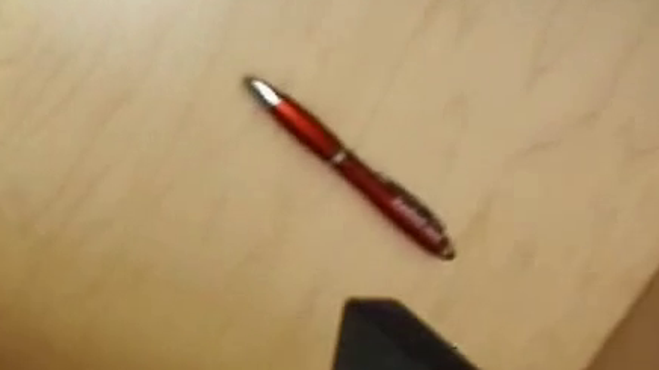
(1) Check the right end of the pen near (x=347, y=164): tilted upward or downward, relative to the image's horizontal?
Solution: Down.
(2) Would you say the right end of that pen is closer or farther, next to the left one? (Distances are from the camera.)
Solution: Farther.
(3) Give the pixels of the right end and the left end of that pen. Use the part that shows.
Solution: (x=456, y=255) and (x=246, y=78)
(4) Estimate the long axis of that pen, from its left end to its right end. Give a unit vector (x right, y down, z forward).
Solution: (0.65, 0.59, 0.48)
